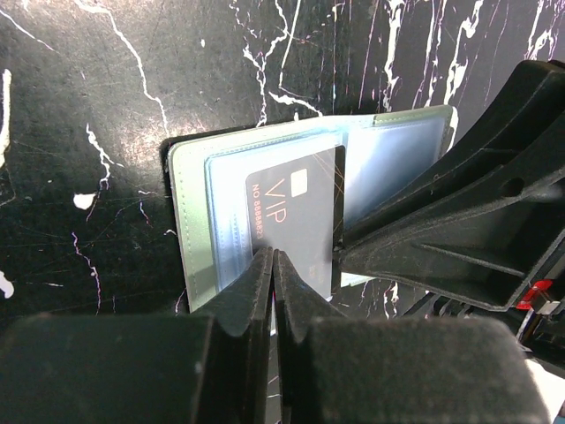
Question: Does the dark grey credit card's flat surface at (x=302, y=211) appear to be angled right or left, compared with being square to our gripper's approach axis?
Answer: right

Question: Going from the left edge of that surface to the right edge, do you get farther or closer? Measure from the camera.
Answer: farther

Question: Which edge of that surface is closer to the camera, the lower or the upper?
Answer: upper

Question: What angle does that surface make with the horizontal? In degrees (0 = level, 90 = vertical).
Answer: 5 deg

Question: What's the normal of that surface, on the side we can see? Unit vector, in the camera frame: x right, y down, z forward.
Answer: x=0.58, y=0.31, z=-0.75

